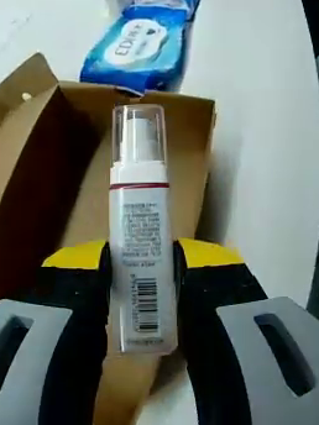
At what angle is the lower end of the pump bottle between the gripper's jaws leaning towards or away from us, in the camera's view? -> Towards us by 4 degrees.
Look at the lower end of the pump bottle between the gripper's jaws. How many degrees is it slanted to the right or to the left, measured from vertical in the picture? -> To the right by 3 degrees.
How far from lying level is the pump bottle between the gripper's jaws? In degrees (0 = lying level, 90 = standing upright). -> 6 degrees.
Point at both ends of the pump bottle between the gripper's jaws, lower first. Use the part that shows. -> column 147, row 357 and column 136, row 105
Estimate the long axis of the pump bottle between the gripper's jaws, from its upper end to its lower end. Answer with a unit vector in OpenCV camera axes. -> [0.06, 0.99, -0.13]
